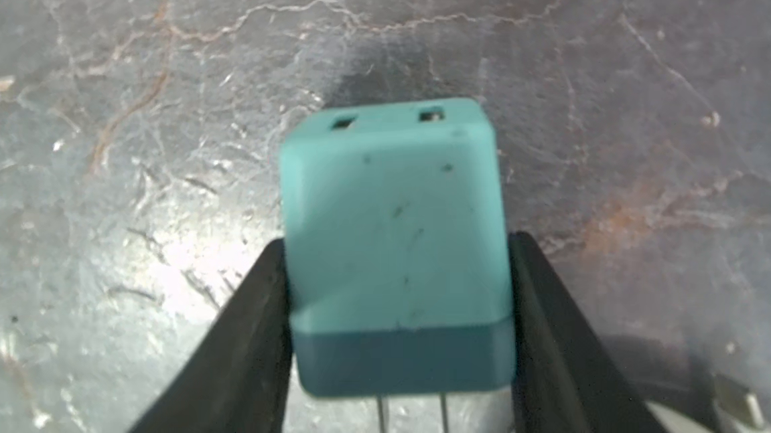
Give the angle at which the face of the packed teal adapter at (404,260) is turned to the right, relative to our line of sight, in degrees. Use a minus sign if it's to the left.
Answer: -1
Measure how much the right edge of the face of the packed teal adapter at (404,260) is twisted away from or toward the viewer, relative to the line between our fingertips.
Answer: toward the viewer by 2°
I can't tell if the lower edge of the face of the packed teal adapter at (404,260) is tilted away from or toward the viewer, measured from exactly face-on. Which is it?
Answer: away from the viewer
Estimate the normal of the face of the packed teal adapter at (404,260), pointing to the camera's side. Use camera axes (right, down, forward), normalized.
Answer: (-0.06, 0.34, -0.94)
